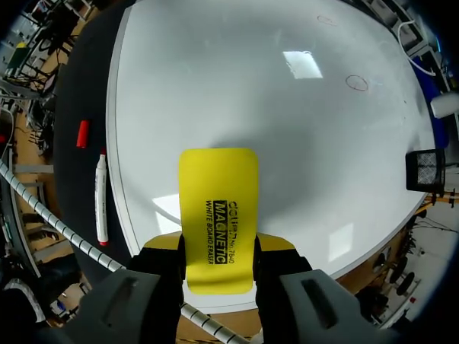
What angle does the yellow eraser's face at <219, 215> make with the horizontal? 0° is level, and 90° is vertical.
4 degrees
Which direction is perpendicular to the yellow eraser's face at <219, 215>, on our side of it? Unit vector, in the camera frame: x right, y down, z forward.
[0.09, -0.02, -1.00]
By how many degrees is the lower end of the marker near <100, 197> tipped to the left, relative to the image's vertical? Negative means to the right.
0
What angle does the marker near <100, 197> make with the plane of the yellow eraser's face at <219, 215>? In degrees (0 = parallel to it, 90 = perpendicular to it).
2 degrees
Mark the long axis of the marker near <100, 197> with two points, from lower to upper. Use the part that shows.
<104, 246> and <103, 148>
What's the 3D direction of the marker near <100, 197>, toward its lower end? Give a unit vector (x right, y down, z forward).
[-0.11, 0.99, 0.00]
